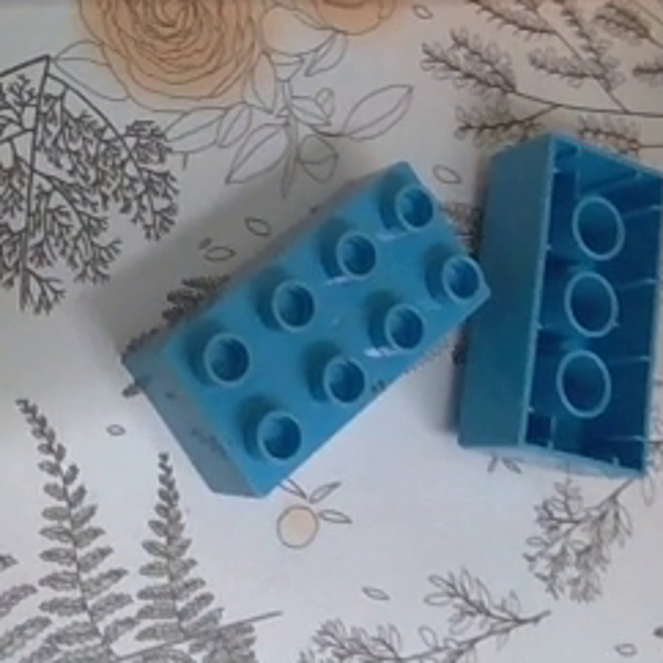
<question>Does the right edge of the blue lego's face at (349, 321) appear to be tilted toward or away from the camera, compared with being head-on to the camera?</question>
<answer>away</answer>
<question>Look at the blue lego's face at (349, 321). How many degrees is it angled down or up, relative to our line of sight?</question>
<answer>up by 7 degrees</answer>
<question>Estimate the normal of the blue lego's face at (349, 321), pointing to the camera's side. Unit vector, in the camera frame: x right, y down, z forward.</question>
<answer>x=0.49, y=-0.10, z=-0.87</answer>
